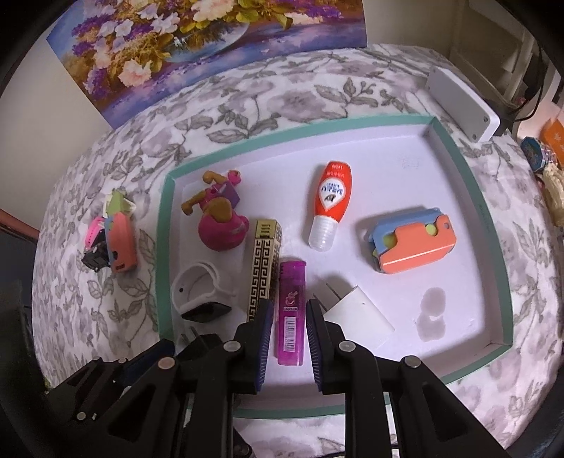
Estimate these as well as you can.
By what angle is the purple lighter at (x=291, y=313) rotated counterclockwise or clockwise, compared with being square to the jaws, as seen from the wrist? 0 degrees
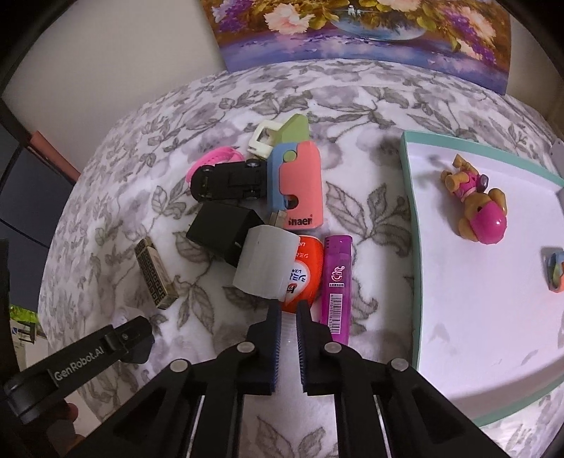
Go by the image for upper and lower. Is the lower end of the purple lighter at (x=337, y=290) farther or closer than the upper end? Closer
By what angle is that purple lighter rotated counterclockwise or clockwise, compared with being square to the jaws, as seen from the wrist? Clockwise by 3 degrees
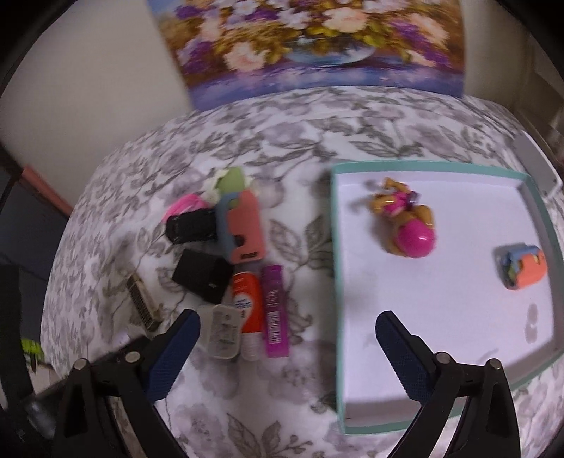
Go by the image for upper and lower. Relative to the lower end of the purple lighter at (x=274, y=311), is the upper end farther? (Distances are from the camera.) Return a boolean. True
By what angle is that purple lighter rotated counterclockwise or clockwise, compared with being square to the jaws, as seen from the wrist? Counterclockwise by 8 degrees
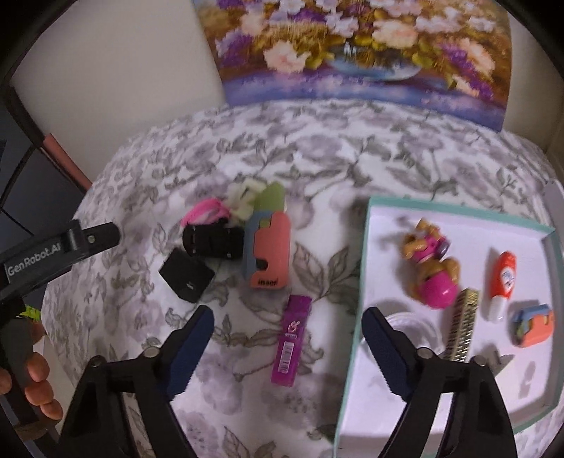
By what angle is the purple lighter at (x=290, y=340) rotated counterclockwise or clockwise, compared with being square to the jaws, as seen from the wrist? Clockwise by 14 degrees
